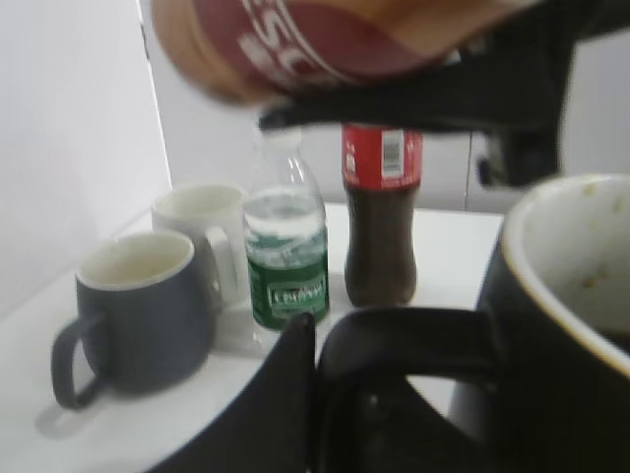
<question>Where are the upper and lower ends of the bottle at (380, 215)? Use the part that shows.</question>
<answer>(378, 123) and (382, 306)</answer>
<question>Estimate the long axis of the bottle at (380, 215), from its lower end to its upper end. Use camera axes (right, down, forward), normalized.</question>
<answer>(-0.07, -0.89, -0.45)</answer>
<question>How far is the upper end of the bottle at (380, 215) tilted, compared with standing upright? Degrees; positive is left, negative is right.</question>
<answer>2</answer>
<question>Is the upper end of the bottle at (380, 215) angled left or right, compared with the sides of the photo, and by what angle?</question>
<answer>1° left</answer>
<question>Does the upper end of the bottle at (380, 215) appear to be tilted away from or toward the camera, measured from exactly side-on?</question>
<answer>toward</answer>
